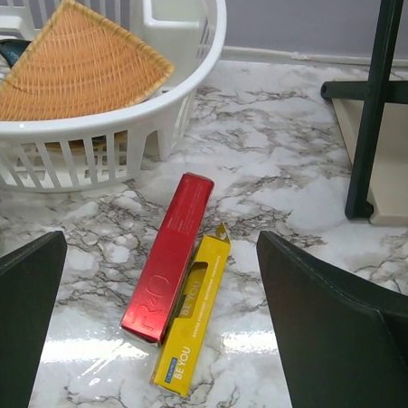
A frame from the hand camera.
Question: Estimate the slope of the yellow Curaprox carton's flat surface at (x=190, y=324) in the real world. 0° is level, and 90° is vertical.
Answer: 1°

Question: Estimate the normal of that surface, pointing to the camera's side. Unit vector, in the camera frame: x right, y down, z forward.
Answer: [0.15, -0.45, -0.88]

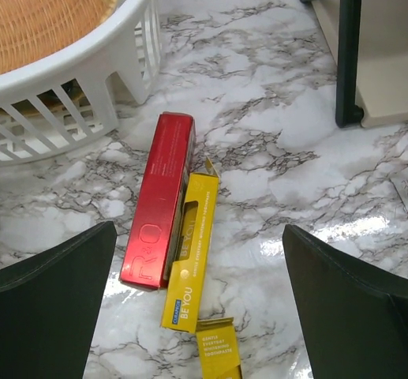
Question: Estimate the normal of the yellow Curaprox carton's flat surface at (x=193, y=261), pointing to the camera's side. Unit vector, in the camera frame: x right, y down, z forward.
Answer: [-0.01, -0.30, -0.95]

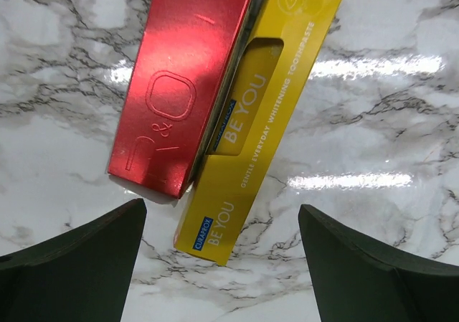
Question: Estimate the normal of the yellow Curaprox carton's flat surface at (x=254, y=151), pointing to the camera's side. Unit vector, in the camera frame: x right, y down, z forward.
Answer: [0.01, 0.26, -0.97]

